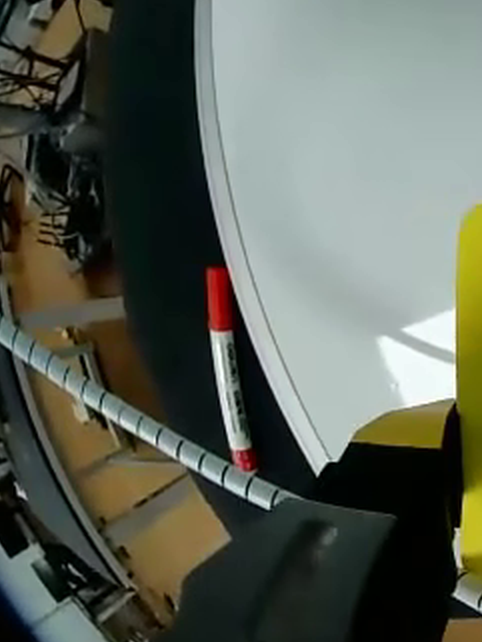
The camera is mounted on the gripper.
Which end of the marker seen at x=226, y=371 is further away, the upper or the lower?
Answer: Lower.
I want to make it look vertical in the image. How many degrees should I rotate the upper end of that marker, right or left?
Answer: Turn it 8 degrees right.
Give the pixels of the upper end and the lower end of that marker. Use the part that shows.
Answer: x=217, y=268 and x=247, y=471
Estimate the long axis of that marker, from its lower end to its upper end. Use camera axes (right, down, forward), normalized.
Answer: [-0.05, -0.98, -0.21]
